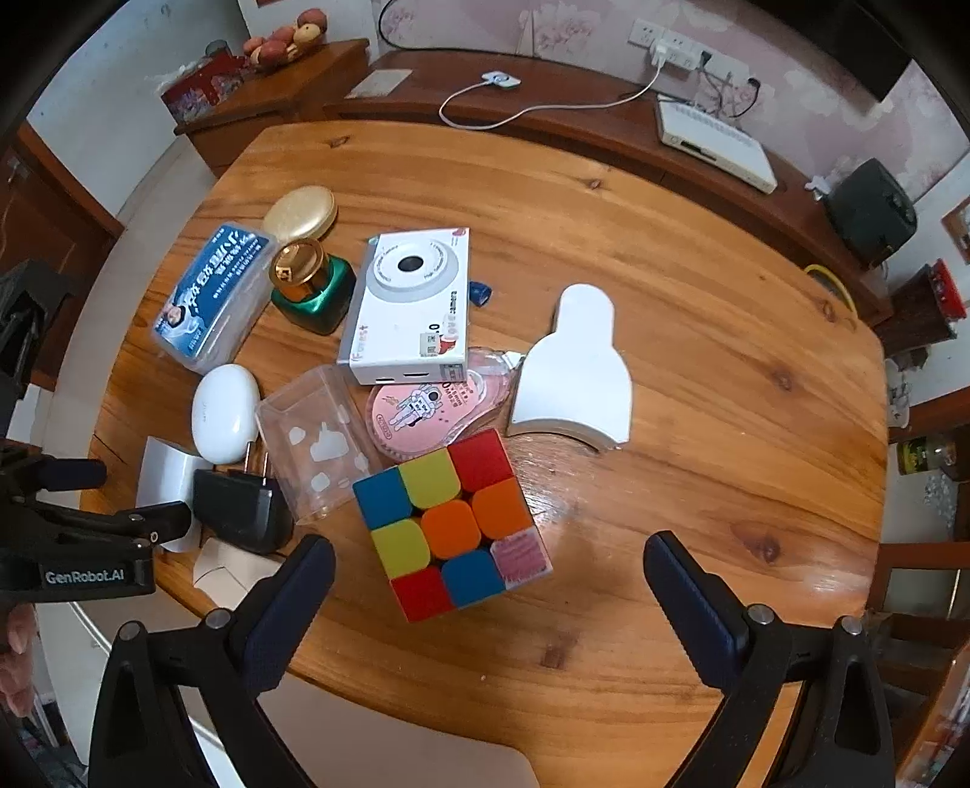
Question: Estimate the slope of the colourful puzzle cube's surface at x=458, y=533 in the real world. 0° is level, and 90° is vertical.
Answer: 1°

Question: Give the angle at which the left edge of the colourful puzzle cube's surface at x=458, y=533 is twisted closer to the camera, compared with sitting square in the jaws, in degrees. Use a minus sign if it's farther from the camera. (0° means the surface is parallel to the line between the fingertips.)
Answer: 1

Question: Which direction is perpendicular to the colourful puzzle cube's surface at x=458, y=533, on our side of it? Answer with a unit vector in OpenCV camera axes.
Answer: [0.01, -0.28, -0.96]

